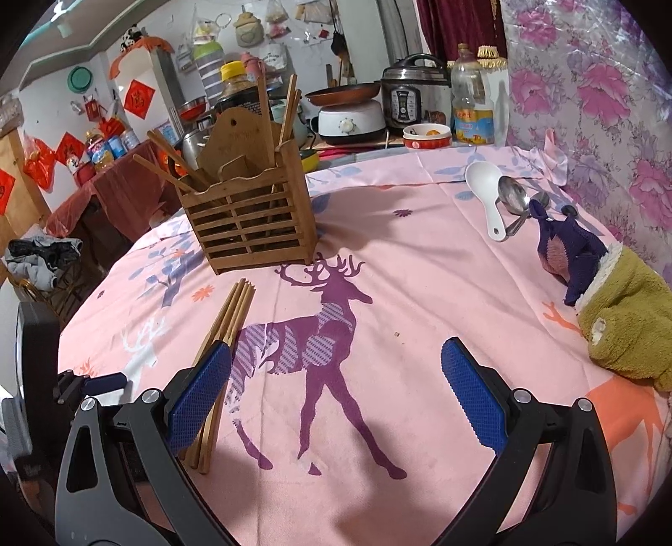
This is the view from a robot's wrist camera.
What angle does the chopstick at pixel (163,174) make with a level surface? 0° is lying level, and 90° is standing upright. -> 58°.
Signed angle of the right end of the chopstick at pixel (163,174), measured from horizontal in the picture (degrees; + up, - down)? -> -32
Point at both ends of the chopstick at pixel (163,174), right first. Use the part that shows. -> (193,193) and (133,155)
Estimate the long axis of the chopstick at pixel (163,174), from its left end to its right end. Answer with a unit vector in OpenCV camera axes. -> x=0.56, y=0.35, z=0.75
